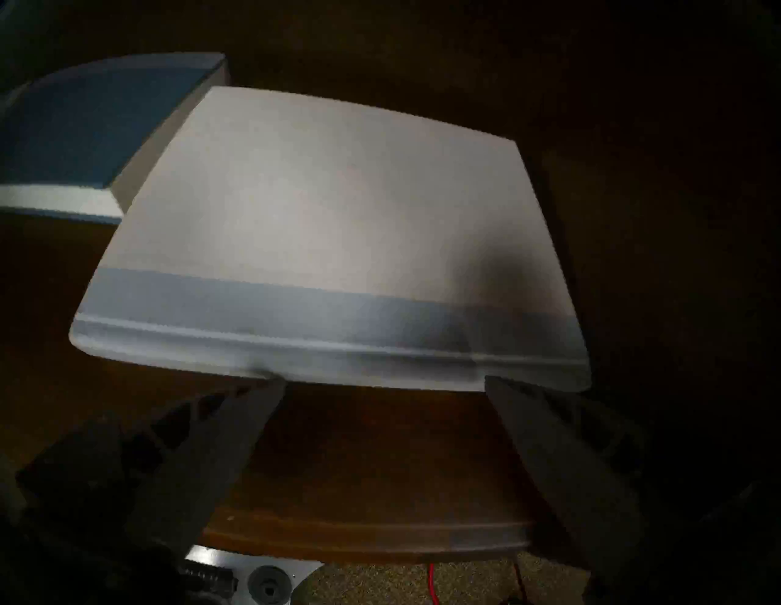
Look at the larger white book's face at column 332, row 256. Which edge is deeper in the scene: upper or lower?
The upper edge.

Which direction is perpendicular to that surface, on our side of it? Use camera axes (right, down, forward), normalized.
(0.23, -0.44, -0.87)

